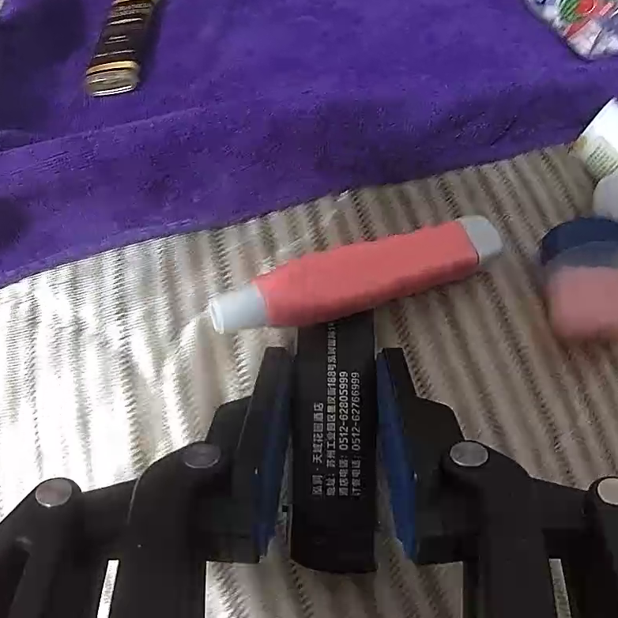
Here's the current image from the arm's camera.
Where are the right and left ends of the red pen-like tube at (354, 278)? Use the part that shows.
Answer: (499, 233) and (209, 319)
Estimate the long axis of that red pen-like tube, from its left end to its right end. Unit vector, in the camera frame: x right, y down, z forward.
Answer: x=0.91, y=-0.28, z=0.31
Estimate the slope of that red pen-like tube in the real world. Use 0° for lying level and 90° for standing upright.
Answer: 9°
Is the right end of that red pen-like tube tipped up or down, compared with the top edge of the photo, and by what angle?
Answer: 17° up
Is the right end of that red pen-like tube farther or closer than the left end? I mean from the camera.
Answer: Farther
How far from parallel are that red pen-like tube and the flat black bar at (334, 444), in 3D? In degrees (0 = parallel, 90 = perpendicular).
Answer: 65°
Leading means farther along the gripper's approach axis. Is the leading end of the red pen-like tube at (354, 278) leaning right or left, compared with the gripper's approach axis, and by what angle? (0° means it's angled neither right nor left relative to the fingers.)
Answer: 65° right
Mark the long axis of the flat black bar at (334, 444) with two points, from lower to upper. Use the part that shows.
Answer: (330, 574) and (338, 312)
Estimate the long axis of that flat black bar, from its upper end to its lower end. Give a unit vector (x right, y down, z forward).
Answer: x=-0.05, y=0.93, z=-0.37
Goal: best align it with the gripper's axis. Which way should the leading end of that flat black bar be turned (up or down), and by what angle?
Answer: Turn it 45° down
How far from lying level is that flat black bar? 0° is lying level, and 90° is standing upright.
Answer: 2°
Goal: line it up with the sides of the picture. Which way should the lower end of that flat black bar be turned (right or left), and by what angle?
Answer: Turn it 2° right
